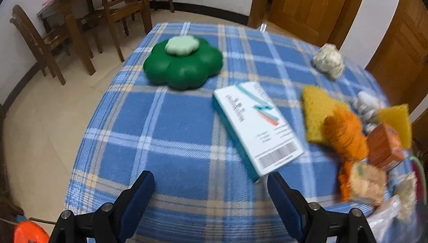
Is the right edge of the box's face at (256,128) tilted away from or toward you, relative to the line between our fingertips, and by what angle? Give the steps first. Normal (right, down, forward): (0.07, -0.55, -0.83)
Line between the fingertips: (1.00, 0.01, 0.02)
Result: 3 degrees away from me
